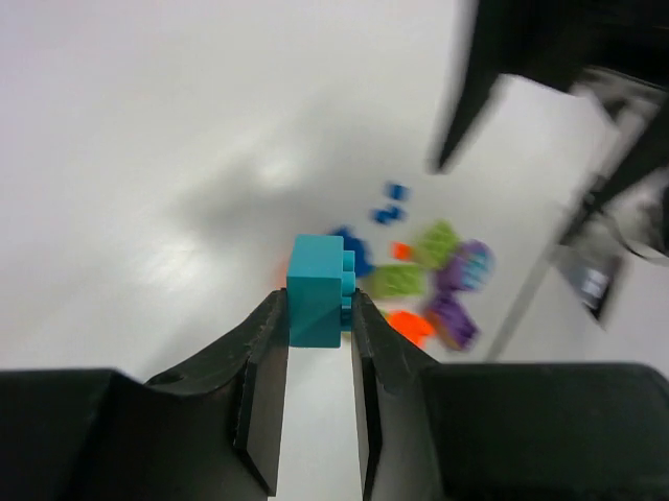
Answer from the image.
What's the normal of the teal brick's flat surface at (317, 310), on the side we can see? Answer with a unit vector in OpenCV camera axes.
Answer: x=0.04, y=0.49, z=-0.87
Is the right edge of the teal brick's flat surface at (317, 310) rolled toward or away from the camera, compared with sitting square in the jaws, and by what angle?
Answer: Away from the camera by 2 degrees
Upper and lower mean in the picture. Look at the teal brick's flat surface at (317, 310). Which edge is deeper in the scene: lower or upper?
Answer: The lower edge
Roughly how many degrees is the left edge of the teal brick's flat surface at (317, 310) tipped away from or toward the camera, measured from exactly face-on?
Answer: 0 degrees
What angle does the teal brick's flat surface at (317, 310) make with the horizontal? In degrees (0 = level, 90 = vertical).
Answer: 47 degrees
